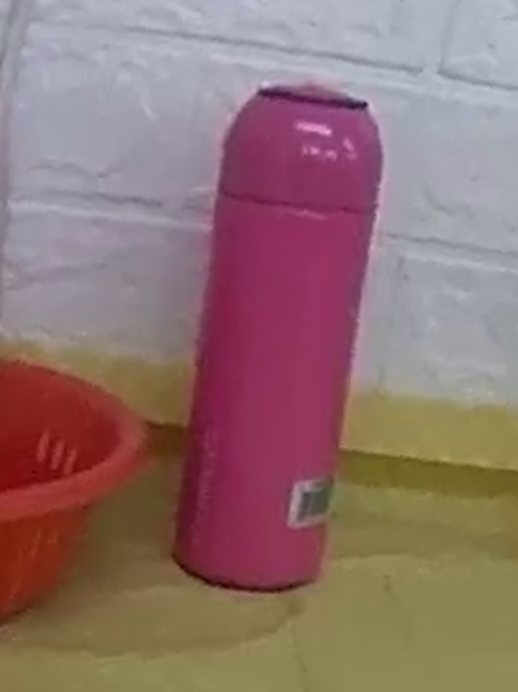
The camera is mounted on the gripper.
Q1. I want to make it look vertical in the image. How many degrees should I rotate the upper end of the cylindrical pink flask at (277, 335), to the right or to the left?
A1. Turn it left by 7°

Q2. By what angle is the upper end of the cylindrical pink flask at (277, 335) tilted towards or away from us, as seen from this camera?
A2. Towards by 12°

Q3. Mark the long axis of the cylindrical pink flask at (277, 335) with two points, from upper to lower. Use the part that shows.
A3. (311, 84) and (248, 589)

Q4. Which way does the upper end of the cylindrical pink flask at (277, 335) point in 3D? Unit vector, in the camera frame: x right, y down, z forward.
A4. [0.11, -0.97, -0.22]

